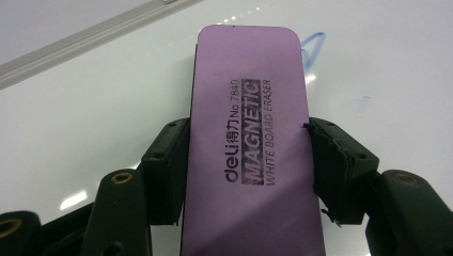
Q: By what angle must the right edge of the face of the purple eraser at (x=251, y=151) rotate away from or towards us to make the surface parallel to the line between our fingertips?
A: turn it 2 degrees towards us
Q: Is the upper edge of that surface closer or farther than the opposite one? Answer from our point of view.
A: farther
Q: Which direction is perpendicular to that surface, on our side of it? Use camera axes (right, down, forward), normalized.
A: (0.03, -0.34, -0.94)
